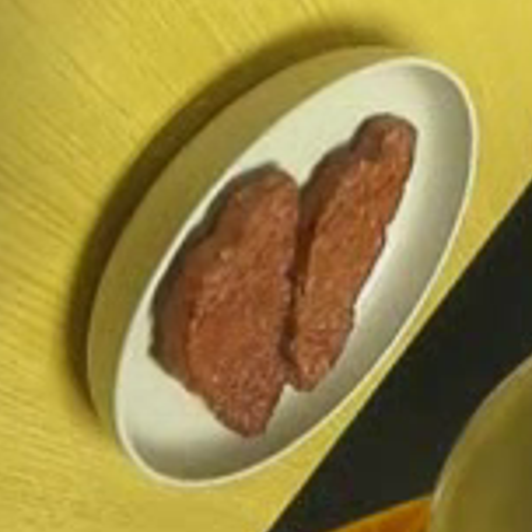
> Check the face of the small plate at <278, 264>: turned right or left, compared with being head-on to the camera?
Right
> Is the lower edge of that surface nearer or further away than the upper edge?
Further away
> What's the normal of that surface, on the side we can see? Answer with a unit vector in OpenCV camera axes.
(0.75, 0.44, -0.50)
